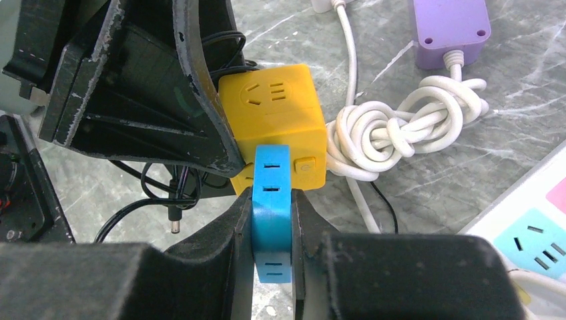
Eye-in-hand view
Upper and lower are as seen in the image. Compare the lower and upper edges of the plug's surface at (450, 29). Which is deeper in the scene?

upper

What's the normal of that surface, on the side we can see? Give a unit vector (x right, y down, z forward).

(-0.34, -0.23, -0.91)

